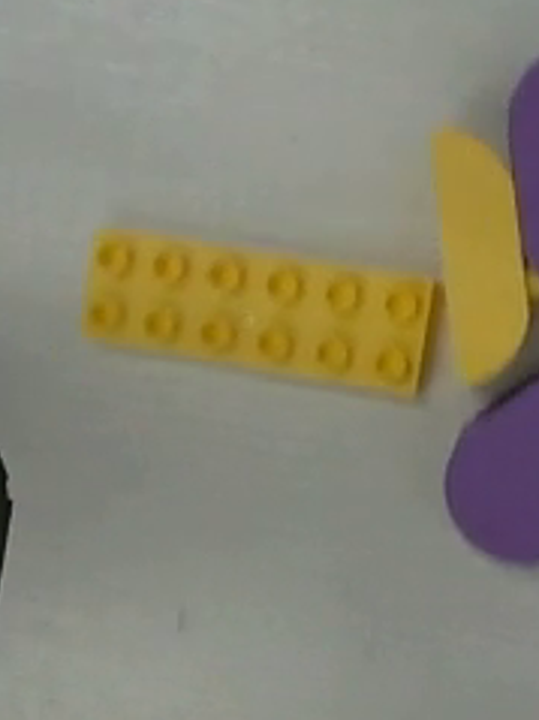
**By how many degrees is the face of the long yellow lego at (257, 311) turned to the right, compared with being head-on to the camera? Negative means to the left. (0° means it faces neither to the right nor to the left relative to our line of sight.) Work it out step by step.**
Normal (right, down, forward): x=-0.23, y=0.08, z=-0.97
Result: -14

